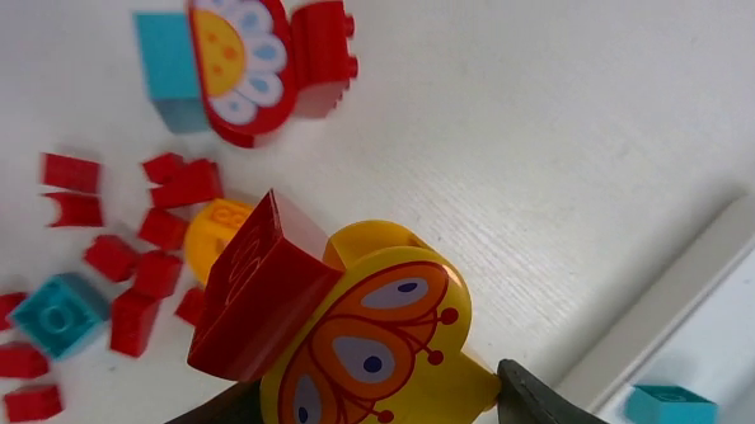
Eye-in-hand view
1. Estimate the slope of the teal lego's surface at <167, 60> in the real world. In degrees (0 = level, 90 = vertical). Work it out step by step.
Normal (right, down, forward): x=0.21, y=-0.06, z=-0.98
Up: x=-0.01, y=-0.04, z=-1.00
Result: 13 deg
